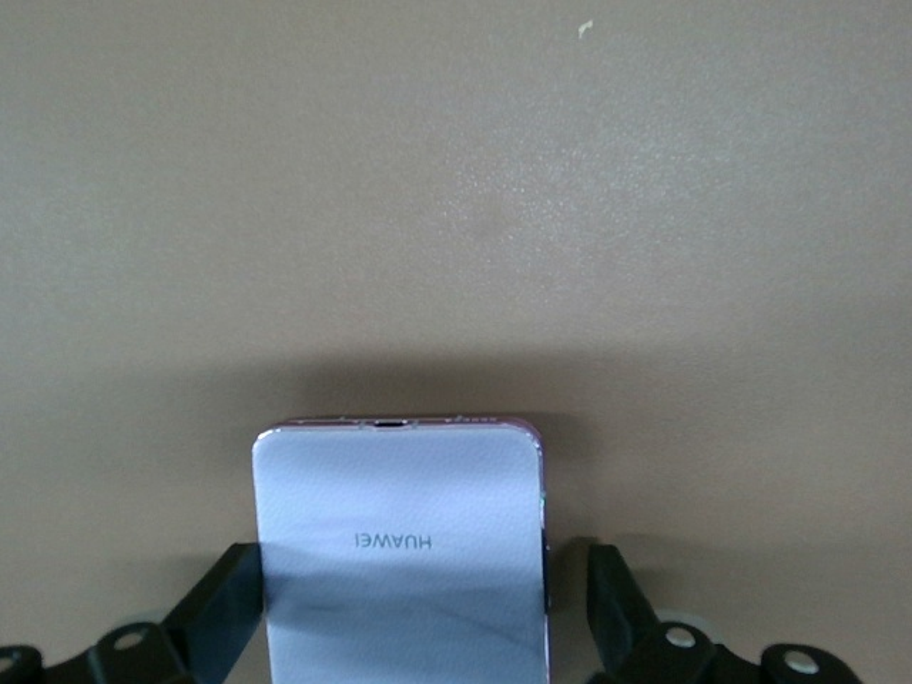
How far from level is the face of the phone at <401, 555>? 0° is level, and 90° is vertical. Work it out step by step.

Normal (right, down, forward): [-0.08, 0.06, -0.99]
Up: [-0.08, 0.07, -0.99]
Result: 0°.

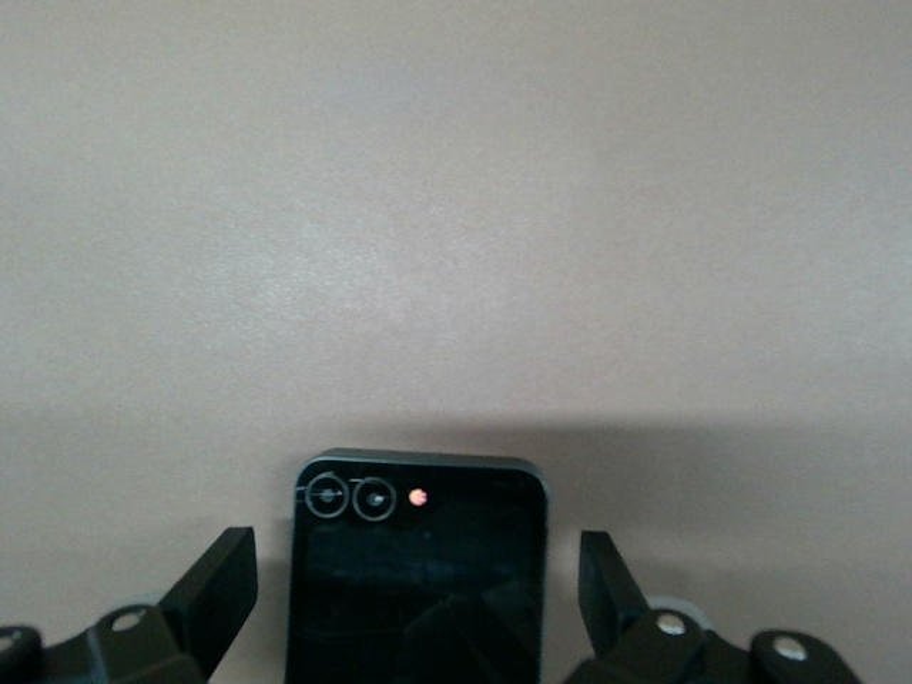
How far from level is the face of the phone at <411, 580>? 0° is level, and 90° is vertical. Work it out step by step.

Normal (right, down, forward): [-0.03, -0.04, -1.00]
Up: [-0.05, -0.05, -1.00]
Result: 1°.

